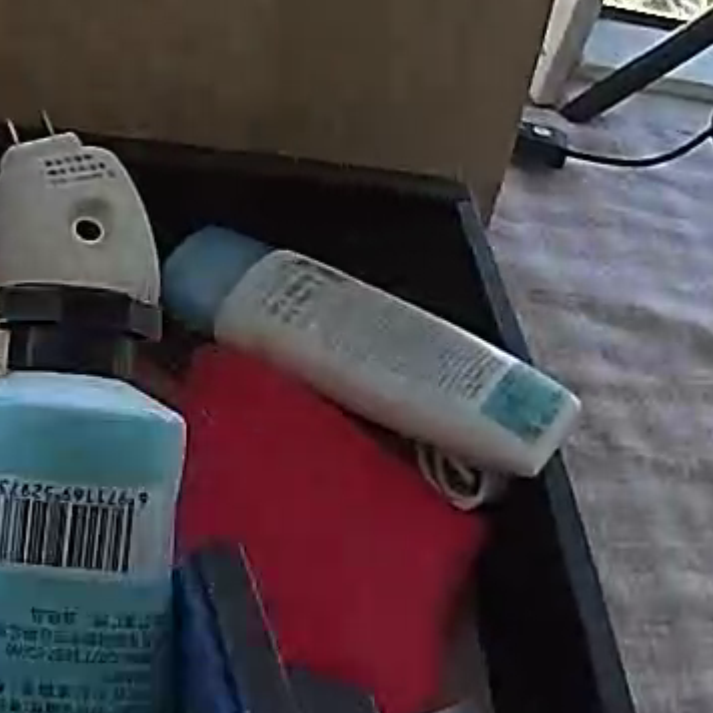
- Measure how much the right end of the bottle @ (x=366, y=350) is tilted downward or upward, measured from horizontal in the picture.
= Down by 27 deg
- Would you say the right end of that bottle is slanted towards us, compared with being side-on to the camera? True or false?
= True
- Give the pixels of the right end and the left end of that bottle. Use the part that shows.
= (x=561, y=449) and (x=170, y=252)
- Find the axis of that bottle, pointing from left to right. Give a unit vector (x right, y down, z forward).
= [0.84, 0.42, -0.35]
